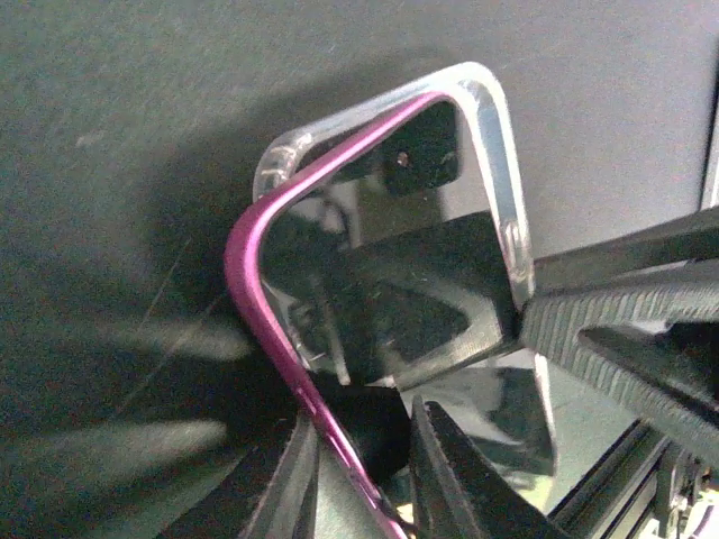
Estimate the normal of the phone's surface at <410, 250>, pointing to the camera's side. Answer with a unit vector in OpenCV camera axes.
x=0.62, y=0.11, z=-0.78

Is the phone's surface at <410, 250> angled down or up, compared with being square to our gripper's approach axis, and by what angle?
up by 17°

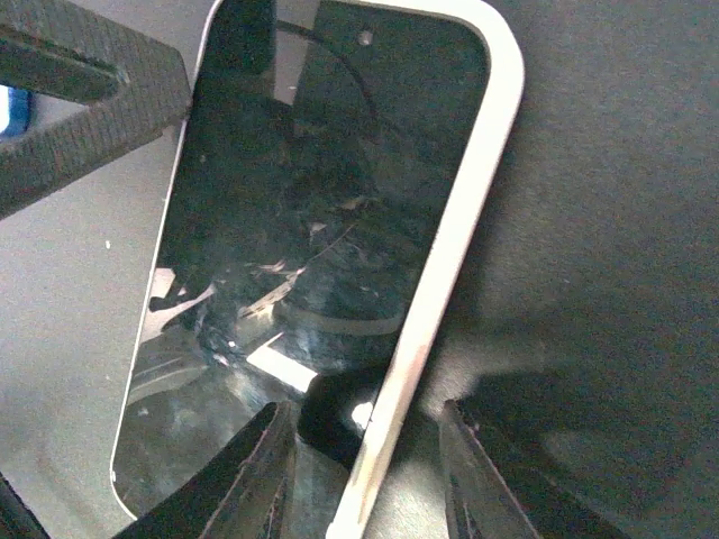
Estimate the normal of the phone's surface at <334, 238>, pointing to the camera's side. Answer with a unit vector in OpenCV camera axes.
x=-0.45, y=0.06, z=-0.89

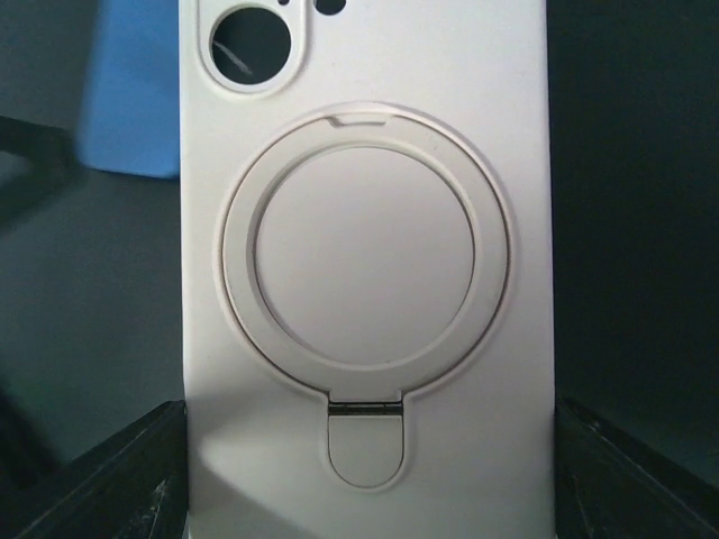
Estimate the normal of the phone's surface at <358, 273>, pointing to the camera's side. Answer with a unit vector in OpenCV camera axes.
x=0.01, y=-0.02, z=-1.00

